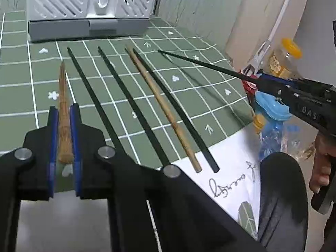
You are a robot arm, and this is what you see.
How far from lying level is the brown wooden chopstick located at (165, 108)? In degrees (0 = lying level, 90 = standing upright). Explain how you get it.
Ends: lower (199, 172); upper (127, 47)
Axis, upper to lower (right, down, forward): [0.46, 0.80, -0.39]
Up: [0.39, -0.59, -0.70]
Result: 1 degree
